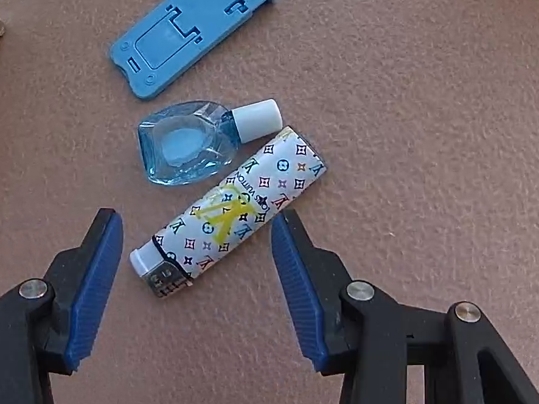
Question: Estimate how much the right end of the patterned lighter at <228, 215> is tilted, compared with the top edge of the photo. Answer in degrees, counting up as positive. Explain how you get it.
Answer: Ends: right <309, 145>; left <144, 282>
Result: 40

